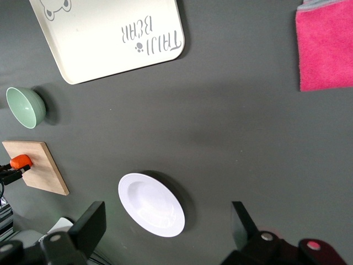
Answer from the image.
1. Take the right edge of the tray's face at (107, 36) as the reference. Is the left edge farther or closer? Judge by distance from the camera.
farther
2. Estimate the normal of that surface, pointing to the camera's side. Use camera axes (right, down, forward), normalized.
[-0.47, 0.40, -0.79]
